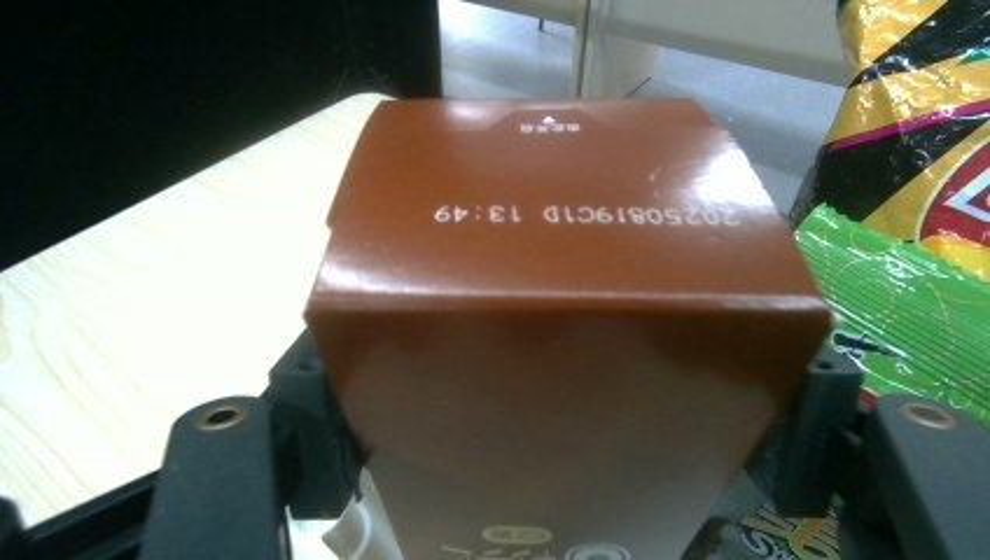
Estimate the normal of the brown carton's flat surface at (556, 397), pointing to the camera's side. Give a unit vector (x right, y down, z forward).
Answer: [-0.01, 0.67, -0.74]
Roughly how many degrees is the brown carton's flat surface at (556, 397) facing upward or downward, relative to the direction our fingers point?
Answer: 24 degrees down
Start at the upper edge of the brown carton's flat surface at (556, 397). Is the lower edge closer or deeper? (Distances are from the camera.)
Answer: deeper
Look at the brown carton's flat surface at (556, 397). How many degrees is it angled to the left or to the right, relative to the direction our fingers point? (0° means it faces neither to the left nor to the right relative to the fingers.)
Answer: 1 degree left
